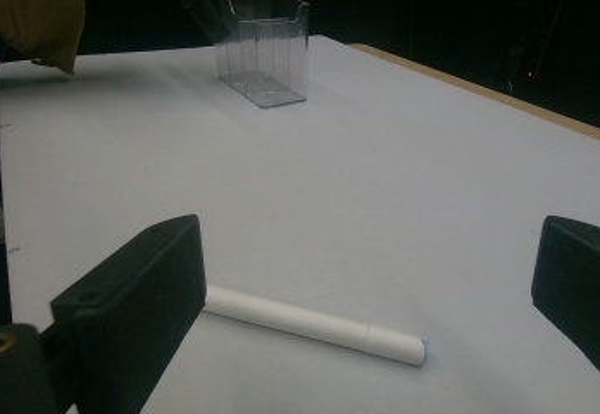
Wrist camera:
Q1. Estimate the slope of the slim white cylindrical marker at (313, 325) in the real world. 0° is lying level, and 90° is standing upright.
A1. 0 degrees

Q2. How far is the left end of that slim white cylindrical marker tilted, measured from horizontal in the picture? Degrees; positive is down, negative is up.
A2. -15

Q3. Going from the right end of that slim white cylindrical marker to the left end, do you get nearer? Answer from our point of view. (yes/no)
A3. no

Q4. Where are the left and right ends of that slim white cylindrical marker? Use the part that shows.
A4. (204, 296) and (425, 354)

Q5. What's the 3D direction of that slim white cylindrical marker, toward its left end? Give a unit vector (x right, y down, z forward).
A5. [-0.95, -0.20, 0.24]

